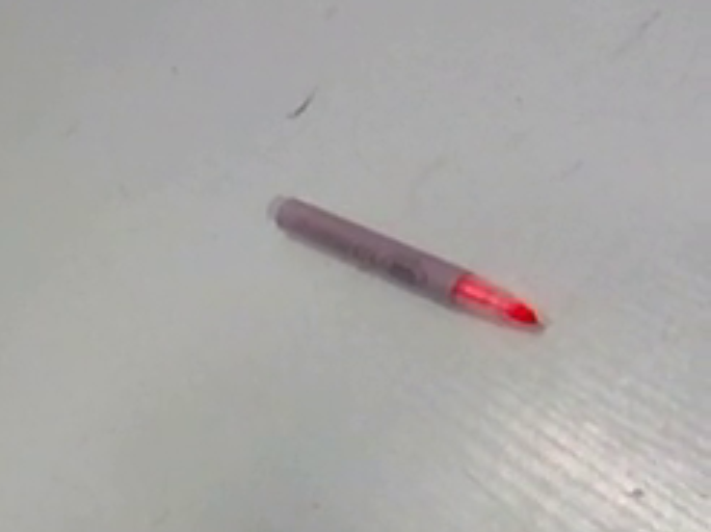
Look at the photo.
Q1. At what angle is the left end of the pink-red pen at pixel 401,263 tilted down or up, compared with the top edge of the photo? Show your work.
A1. Ends: left 271,207; right 541,323
Result: 23 degrees up.

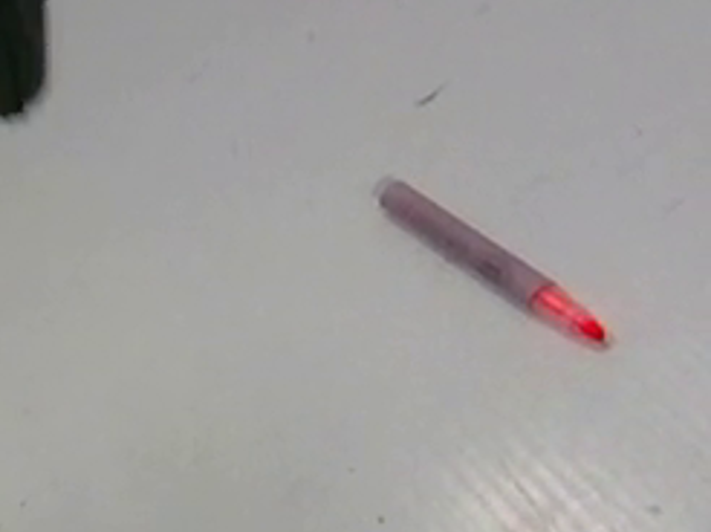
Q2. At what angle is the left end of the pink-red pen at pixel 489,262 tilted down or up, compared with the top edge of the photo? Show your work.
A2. Ends: left 377,187; right 609,342
Result: 34 degrees up.

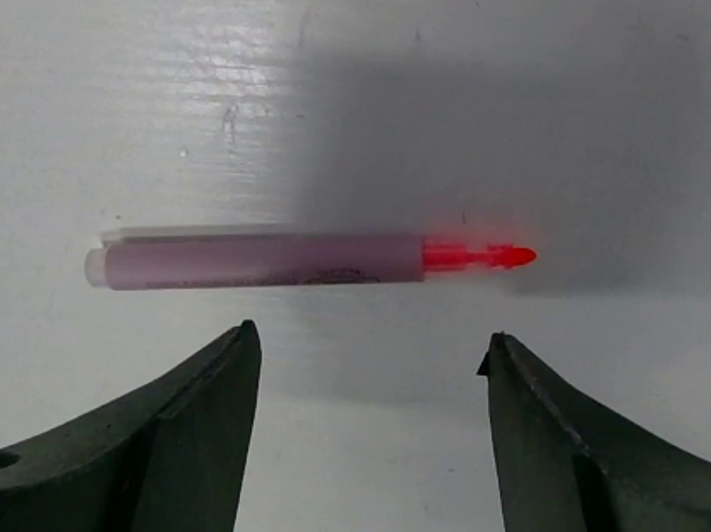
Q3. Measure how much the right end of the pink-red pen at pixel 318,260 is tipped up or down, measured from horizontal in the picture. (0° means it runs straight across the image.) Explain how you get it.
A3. Ends: right 534,256; left 85,265
Result: 1 degree up.

